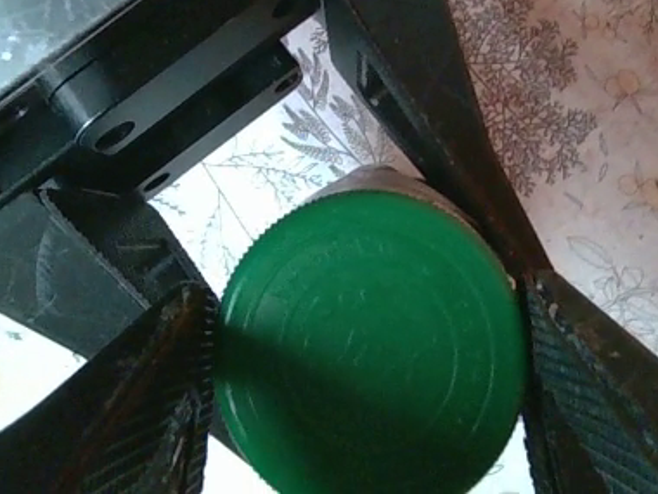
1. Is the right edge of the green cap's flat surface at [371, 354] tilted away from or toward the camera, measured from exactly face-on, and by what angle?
2 deg toward the camera
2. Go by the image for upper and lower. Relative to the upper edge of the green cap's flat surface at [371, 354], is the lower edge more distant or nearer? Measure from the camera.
More distant
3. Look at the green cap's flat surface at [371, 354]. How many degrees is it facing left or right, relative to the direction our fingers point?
3 deg left
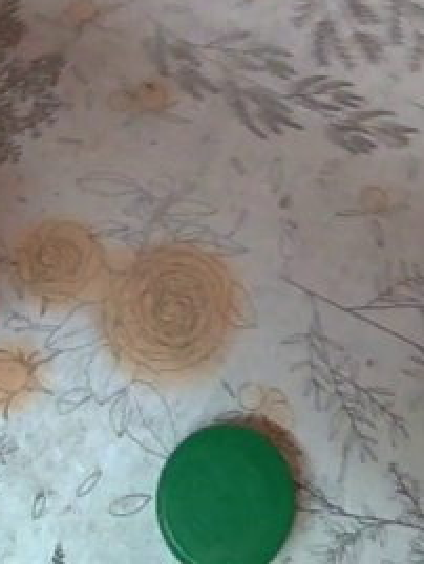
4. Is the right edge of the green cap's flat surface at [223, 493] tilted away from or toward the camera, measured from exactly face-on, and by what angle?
3 deg toward the camera
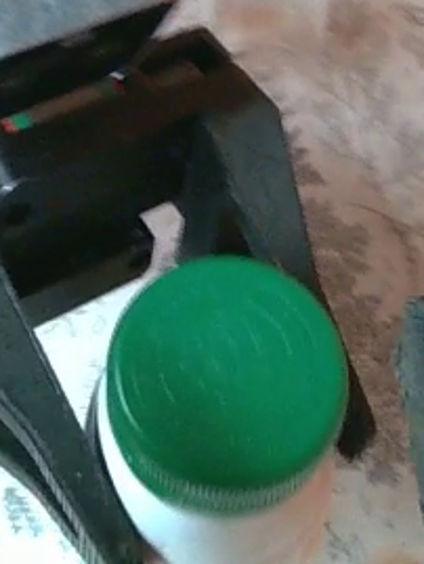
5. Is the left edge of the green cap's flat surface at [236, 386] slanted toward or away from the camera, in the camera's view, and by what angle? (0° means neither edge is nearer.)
4 deg toward the camera
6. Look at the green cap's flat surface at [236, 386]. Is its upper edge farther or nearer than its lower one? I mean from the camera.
Farther
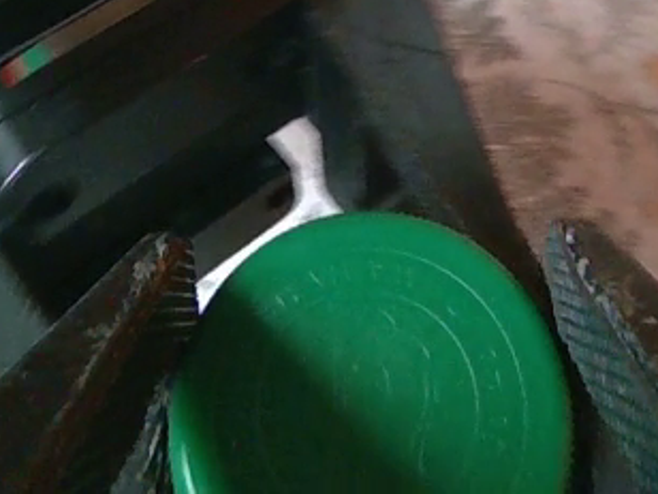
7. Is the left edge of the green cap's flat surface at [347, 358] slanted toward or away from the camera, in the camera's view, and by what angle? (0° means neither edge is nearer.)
1 deg toward the camera
